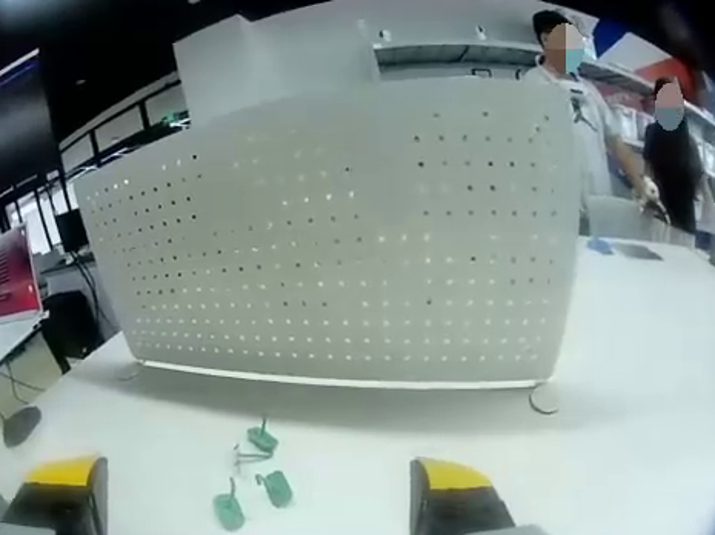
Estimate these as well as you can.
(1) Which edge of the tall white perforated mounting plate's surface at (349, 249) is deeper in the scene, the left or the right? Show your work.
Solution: Normal (right, down, forward): x=-0.12, y=0.34, z=-0.93
Result: The left edge.
